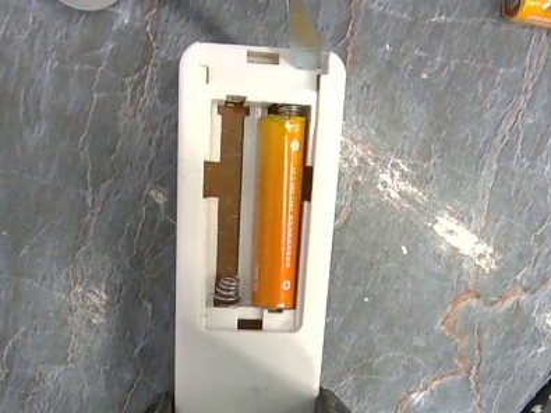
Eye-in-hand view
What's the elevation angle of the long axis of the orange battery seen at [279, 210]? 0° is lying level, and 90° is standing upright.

1°.

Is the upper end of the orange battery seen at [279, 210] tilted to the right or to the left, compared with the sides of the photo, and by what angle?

4° right.

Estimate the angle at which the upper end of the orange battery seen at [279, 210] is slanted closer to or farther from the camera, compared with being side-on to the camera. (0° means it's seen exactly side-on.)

2° closer.

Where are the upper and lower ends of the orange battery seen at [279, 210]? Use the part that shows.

[286, 104] and [273, 309]

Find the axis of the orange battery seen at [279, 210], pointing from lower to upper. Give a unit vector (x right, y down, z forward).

[0.06, -1.00, -0.02]

